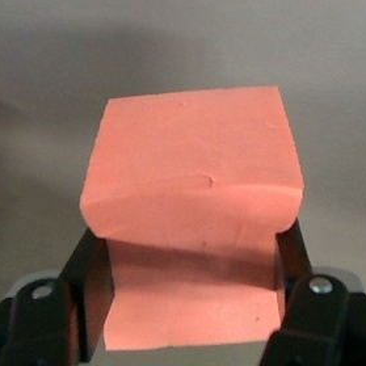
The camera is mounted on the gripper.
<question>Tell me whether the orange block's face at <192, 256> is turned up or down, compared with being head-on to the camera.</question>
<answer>Down.</answer>
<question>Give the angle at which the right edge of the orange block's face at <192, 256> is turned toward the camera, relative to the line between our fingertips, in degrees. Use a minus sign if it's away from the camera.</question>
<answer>-2</answer>
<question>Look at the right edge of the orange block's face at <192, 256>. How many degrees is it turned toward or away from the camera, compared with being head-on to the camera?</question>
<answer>Toward the camera by 1 degree.</answer>
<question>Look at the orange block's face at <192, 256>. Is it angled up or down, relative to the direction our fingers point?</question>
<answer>Down.</answer>
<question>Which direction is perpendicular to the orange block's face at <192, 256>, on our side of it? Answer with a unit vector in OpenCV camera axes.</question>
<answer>(-0.04, 0.57, -0.82)</answer>
